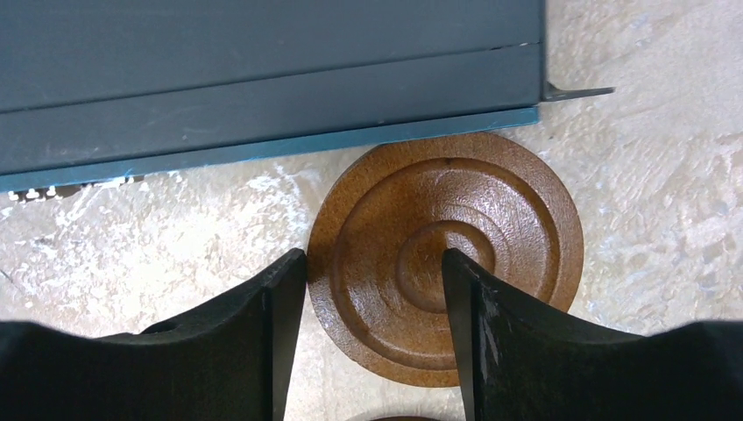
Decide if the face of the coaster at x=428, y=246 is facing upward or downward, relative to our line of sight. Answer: Down
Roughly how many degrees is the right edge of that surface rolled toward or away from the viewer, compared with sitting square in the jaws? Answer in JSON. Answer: {"direction": "none", "degrees": 0}
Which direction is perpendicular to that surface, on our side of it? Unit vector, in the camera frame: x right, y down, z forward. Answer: x=-0.01, y=0.25, z=-0.97
